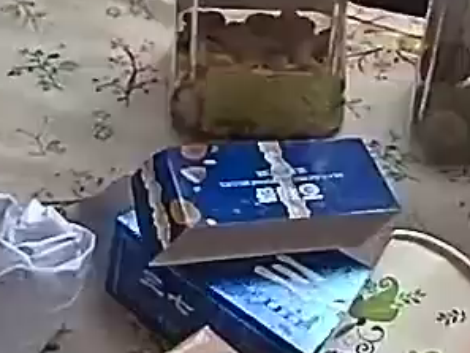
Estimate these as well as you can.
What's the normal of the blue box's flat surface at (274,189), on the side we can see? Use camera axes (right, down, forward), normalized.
x=0.09, y=-0.78, z=-0.62
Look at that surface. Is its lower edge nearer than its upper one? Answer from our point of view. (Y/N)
Y
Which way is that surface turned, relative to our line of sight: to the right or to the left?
right
